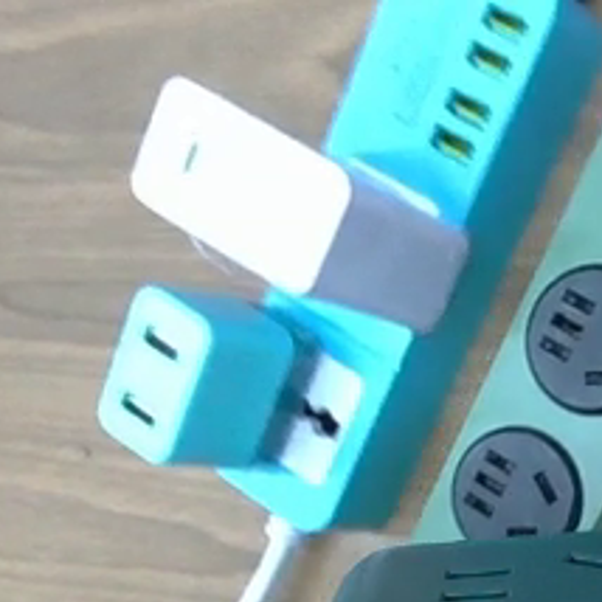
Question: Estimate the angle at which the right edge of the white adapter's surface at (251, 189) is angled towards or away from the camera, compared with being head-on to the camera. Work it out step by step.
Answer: Normal (right, down, forward): (-0.60, -0.13, -0.79)
Result: towards the camera by 40 degrees

